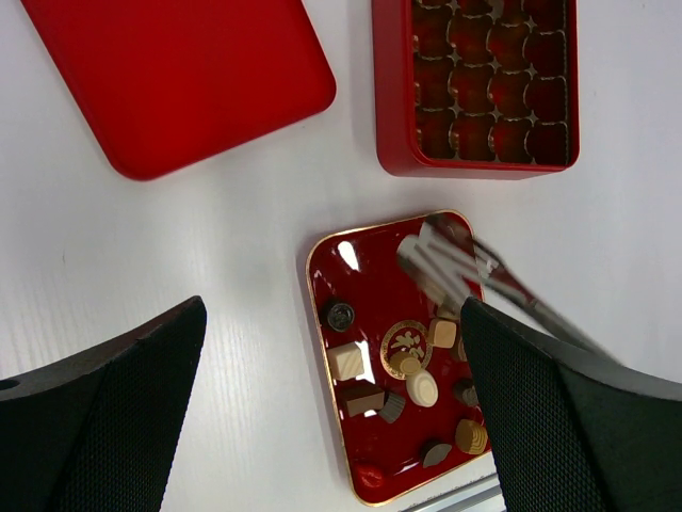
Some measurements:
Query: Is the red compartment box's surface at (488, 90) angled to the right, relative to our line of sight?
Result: yes
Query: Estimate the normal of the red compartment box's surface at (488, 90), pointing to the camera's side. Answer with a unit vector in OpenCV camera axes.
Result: x=0.29, y=0.02, z=-0.96
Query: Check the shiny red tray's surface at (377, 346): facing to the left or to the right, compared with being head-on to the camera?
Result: right
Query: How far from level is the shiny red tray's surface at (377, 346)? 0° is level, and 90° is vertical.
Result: 1 degree
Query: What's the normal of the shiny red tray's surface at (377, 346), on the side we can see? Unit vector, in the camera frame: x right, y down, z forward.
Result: x=0.38, y=0.01, z=-0.93
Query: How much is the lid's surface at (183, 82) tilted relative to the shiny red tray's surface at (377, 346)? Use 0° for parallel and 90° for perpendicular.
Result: 1 degree
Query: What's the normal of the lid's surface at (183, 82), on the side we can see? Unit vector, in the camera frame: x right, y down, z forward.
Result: x=0.37, y=0.02, z=-0.93
